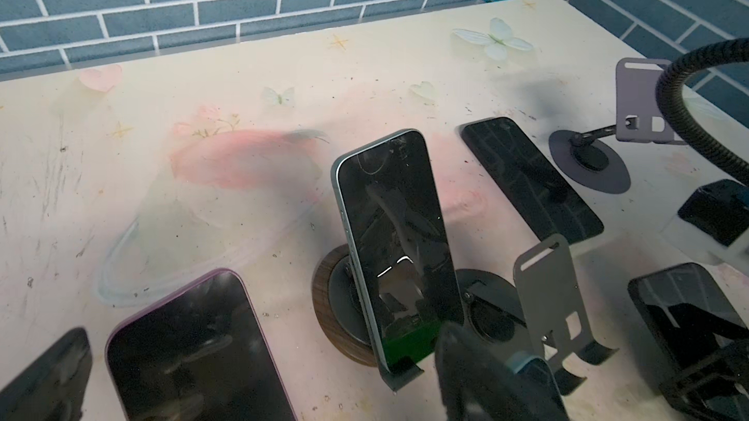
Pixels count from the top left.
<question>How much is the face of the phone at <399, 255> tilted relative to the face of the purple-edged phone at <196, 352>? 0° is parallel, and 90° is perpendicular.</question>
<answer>14 degrees</answer>
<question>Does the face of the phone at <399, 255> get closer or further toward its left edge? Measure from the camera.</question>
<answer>closer</answer>
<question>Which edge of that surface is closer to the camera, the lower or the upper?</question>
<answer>upper</answer>
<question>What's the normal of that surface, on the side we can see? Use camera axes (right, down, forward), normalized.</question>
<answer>x=0.56, y=0.21, z=-0.80</answer>
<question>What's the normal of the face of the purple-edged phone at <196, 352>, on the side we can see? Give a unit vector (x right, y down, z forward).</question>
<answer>x=0.59, y=-0.03, z=-0.81</answer>
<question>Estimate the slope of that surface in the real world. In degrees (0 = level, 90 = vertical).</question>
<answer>31 degrees</answer>
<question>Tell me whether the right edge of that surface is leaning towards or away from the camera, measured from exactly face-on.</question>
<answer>away</answer>
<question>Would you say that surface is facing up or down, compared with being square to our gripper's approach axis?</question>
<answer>up</answer>
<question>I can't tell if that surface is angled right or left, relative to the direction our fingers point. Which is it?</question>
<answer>right</answer>
